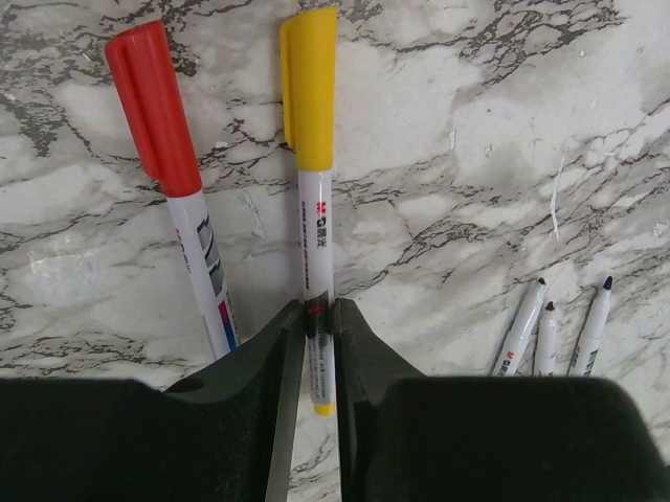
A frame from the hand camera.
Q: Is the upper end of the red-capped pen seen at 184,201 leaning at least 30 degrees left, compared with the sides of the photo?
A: no
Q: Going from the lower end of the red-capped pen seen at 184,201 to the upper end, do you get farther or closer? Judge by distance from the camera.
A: closer
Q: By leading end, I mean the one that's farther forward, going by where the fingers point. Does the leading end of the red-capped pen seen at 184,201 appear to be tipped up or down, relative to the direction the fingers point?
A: up
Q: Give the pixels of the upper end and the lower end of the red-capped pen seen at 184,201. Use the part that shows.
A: 129,23 and 231,353
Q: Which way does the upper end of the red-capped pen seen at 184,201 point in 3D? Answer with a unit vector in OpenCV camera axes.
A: x=-0.11, y=-0.87, z=-0.49
